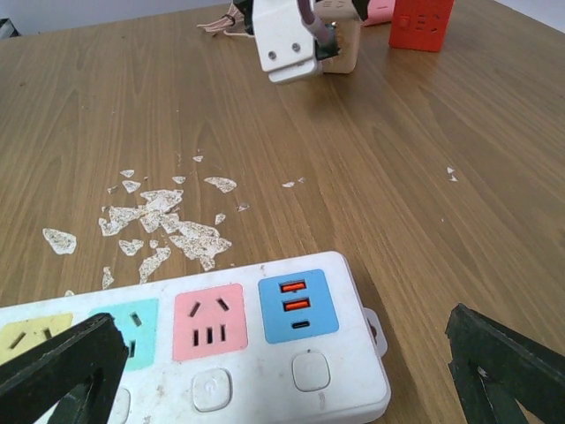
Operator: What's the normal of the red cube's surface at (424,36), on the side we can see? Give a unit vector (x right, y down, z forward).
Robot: [-0.37, 0.71, -0.60]
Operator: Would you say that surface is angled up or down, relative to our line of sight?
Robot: down
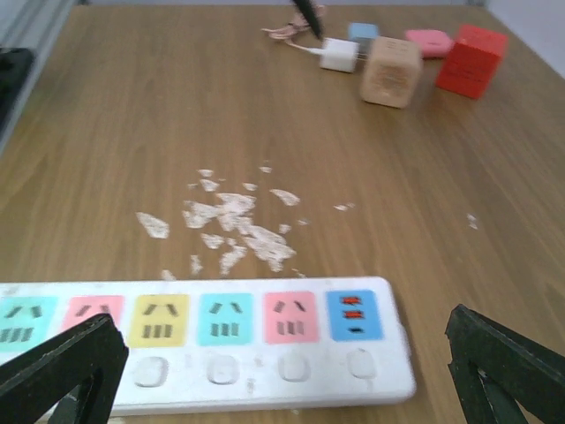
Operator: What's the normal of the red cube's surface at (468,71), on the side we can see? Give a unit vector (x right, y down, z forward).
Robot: [-0.48, 0.68, -0.55]
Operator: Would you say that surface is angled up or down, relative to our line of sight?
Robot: down
